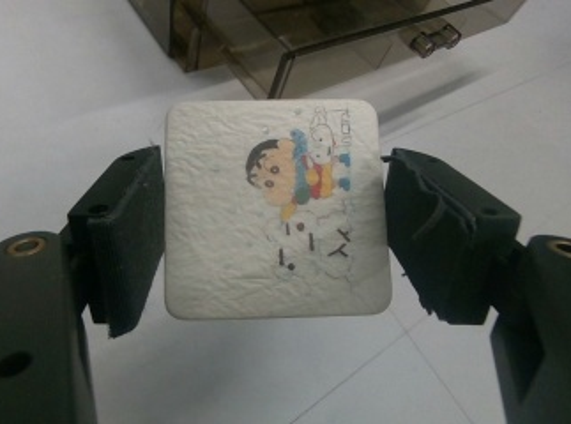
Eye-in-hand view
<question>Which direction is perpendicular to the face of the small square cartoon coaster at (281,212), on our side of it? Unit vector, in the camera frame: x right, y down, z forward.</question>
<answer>(0.13, -0.23, -0.96)</answer>
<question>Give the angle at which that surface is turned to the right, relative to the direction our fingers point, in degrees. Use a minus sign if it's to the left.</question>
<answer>2</answer>
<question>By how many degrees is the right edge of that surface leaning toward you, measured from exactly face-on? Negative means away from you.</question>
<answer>-7</answer>
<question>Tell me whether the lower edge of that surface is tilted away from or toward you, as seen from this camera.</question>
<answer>Toward.</answer>
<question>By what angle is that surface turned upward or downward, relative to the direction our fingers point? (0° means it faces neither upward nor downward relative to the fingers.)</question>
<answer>31° up.</answer>
